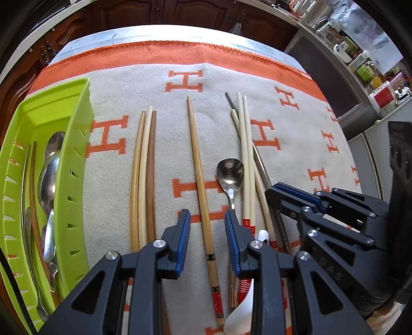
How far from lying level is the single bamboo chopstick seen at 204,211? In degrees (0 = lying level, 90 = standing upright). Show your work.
Ends: lower 221,325; upper 189,95
Axis, upper to lower (right, down, forward): [0.14, 0.94, -0.32]
Up: [0.25, -0.34, -0.91]
Result: 1°
